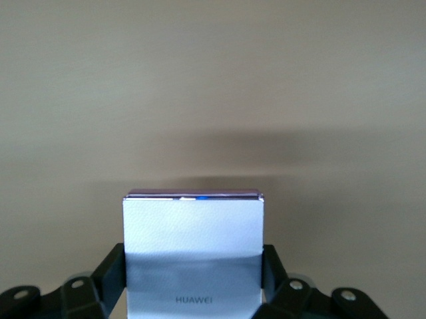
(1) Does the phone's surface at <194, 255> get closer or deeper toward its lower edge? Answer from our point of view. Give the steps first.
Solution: Normal (right, down, forward): [0.01, 0.07, -1.00]
Result: Deeper
